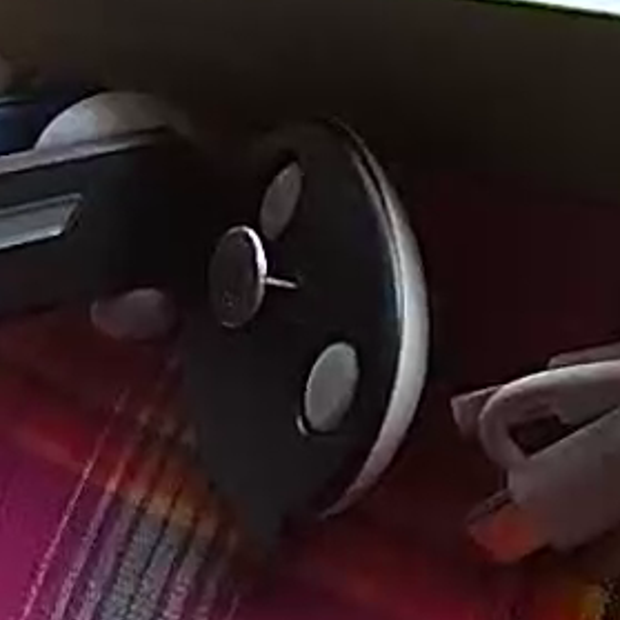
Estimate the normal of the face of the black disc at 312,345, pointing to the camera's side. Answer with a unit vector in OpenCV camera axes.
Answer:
[-0.74, -0.23, -0.64]
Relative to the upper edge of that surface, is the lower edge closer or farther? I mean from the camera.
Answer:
Closer.
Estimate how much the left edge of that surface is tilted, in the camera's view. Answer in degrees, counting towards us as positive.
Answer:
-49
